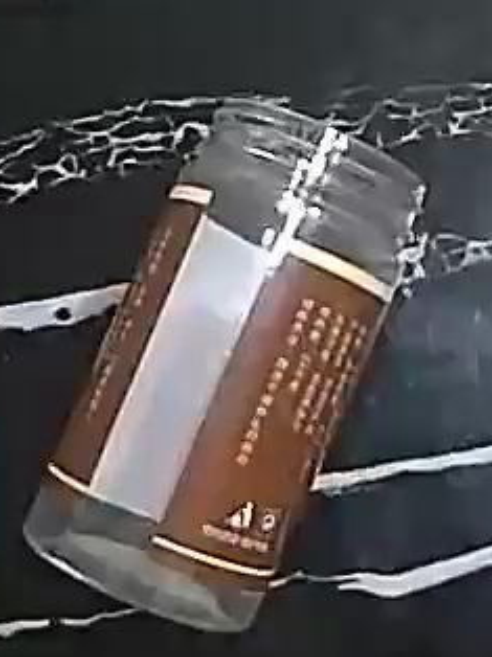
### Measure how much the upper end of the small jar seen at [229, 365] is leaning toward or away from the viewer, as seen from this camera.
away by 1 degree

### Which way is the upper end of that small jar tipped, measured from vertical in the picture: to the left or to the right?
right

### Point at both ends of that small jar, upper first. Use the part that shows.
[324, 123] and [137, 607]

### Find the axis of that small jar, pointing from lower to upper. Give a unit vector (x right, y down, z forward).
[0.36, -0.93, 0.05]

